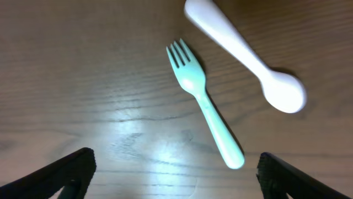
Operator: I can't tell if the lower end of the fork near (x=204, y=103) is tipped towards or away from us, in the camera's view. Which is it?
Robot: Away from us.
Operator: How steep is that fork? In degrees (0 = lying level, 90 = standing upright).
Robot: 5 deg.
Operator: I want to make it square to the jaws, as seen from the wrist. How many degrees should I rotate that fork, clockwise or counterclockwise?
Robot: Turn it clockwise by 29 deg.
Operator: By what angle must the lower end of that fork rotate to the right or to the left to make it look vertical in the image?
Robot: Turn it to the left by 28 deg.
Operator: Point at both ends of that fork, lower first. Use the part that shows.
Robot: (x=238, y=168) and (x=172, y=42)
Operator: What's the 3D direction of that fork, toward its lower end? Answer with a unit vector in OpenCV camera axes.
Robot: x=0.48, y=0.81, z=0.33
